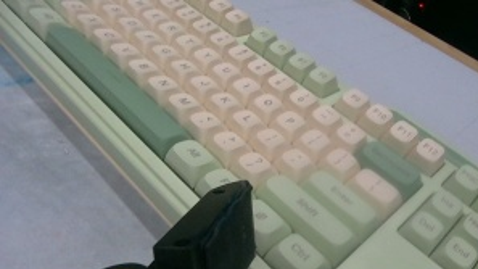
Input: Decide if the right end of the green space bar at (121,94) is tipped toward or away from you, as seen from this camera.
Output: Toward
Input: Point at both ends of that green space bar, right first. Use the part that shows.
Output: (176,148) and (53,25)
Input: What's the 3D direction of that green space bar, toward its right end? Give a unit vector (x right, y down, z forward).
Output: (0.60, 0.54, -0.59)
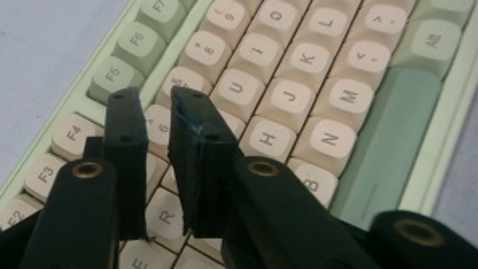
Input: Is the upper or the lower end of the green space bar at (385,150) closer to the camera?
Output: Lower
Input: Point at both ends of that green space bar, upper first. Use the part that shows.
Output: (419,70) and (353,224)
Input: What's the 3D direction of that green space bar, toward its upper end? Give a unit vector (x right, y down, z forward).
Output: (0.44, -0.81, 0.39)
